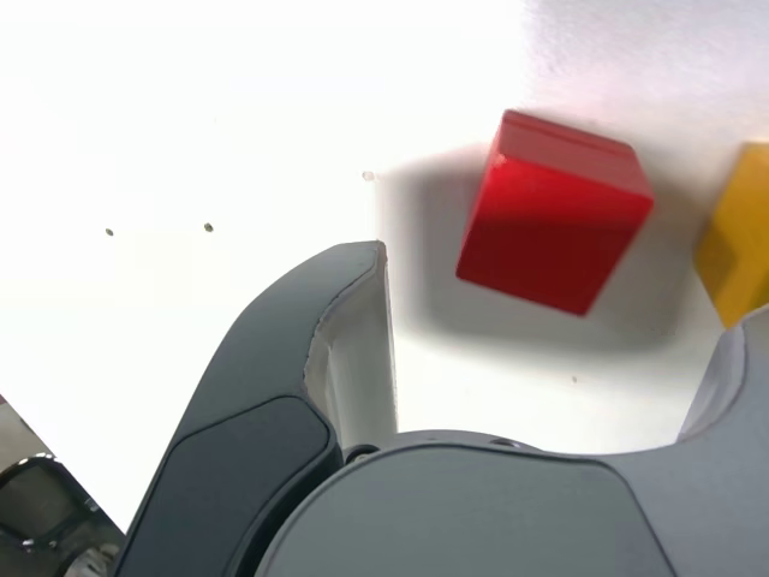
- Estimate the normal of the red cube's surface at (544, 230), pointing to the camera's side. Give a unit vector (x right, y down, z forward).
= x=-0.26, y=0.57, z=-0.78
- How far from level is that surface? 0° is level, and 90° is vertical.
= 1 degree
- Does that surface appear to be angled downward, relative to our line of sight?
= yes
